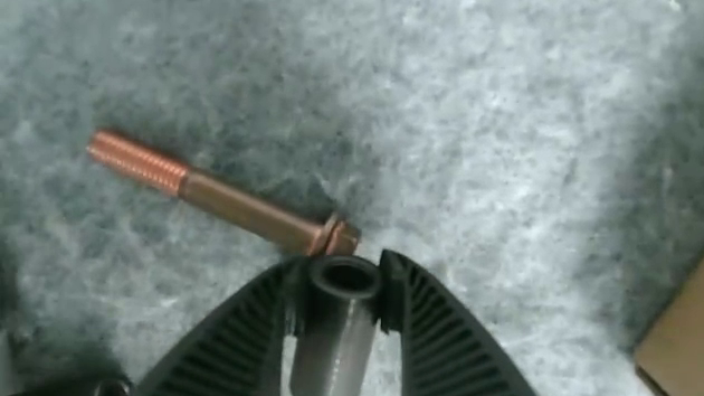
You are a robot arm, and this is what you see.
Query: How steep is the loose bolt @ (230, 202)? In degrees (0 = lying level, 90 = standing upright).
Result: 3 degrees
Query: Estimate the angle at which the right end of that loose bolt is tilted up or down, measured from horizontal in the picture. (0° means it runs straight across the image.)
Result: down by 24 degrees
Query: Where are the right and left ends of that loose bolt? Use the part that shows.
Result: (352, 256) and (90, 142)
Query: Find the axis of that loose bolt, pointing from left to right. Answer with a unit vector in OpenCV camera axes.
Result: [0.92, 0.40, -0.06]
